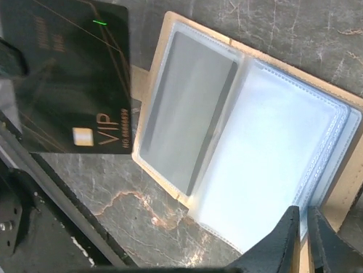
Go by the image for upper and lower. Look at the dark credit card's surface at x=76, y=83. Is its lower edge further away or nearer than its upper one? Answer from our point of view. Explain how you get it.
Normal (right, down, forward): [0.09, 0.31, -0.94]
Result: further away
